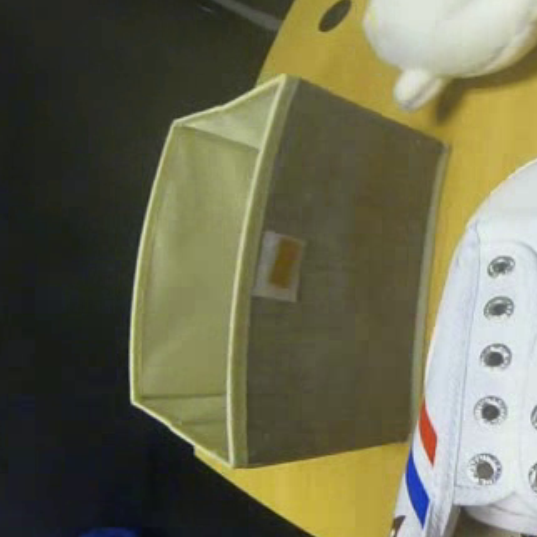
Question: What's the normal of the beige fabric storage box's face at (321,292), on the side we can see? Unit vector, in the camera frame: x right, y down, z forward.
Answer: [0.56, -0.02, -0.83]

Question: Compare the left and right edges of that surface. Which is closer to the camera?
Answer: The left edge

